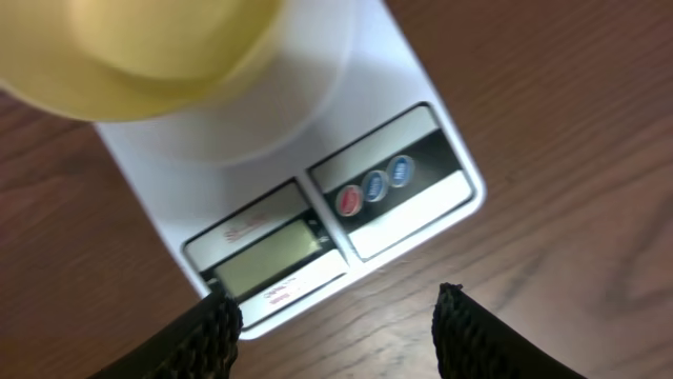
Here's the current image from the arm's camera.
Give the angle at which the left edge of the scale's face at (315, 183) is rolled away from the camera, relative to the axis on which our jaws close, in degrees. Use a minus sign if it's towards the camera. -2
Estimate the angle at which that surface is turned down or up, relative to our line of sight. 5° down
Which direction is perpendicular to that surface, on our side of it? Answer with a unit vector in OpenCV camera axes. (0.02, 0.11, -0.99)
